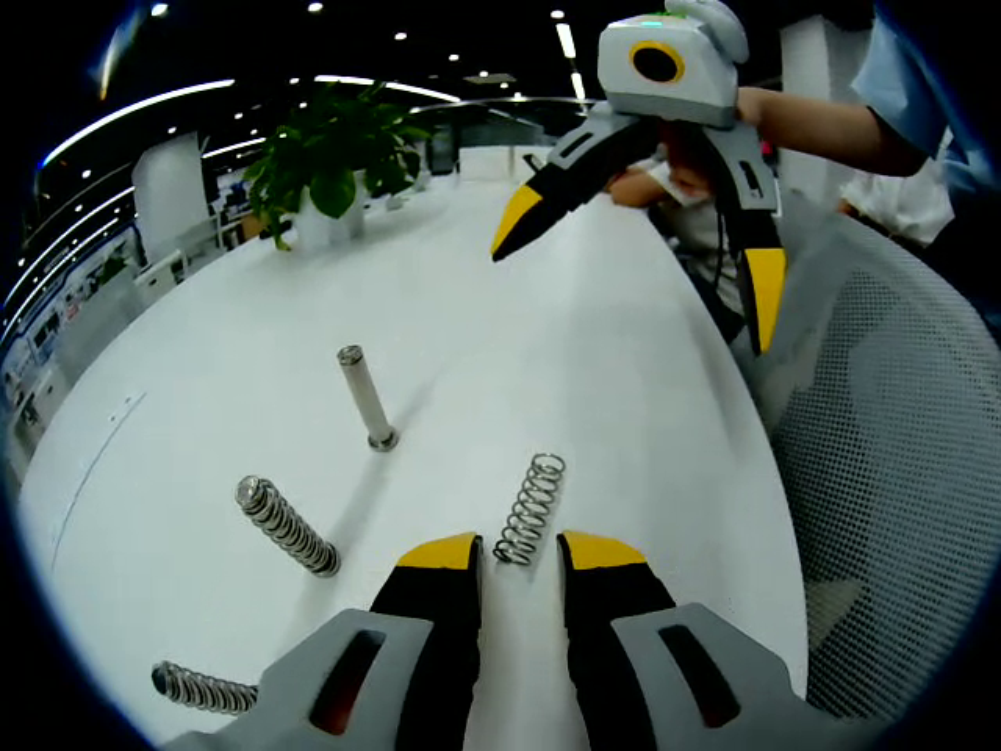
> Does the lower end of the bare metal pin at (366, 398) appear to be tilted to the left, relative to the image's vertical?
no
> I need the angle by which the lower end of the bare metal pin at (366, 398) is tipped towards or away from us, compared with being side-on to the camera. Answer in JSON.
{"direction": "away", "degrees": 41}
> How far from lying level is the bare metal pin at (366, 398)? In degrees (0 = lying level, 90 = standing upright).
88°
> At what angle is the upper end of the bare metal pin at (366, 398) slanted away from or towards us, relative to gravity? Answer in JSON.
{"direction": "towards", "degrees": 1}
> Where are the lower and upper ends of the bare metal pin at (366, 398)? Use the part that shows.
(389, 450) and (346, 346)
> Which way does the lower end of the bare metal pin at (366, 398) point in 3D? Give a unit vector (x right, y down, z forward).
(0.04, 0.76, 0.65)
